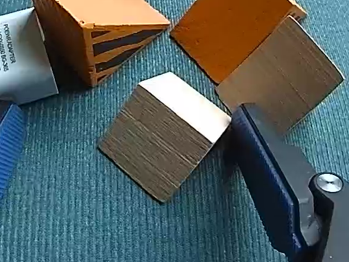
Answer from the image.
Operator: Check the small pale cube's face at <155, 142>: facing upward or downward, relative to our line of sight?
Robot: Downward
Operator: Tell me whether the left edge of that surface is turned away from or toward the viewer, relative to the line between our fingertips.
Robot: Away from the viewer
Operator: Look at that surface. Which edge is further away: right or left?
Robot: The left edge
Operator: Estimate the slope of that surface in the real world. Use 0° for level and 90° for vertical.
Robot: 47°
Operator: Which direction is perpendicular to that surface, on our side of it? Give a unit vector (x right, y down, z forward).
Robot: (-0.34, 0.33, -0.88)
